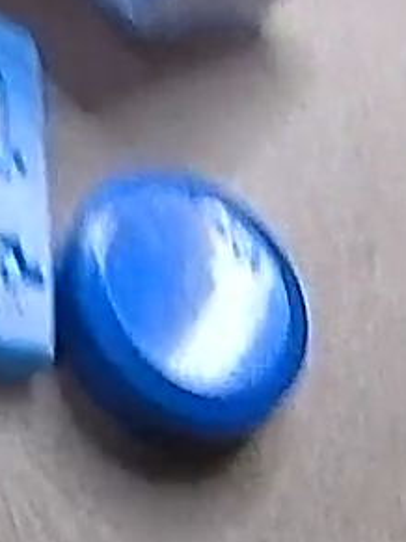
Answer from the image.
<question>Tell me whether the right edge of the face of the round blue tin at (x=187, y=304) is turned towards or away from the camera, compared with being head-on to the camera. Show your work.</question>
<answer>Normal (right, down, forward): (0.43, -0.50, -0.75)
Result: Away.</answer>
